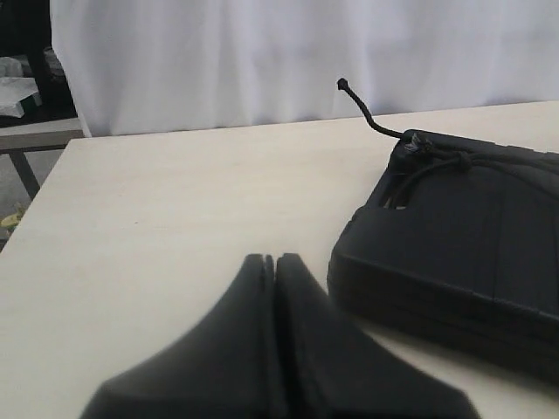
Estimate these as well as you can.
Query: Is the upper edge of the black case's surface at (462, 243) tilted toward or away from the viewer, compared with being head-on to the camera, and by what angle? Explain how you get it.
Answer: Normal (right, down, forward): x=-0.04, y=-0.81, z=-0.58
Result: 52 degrees away
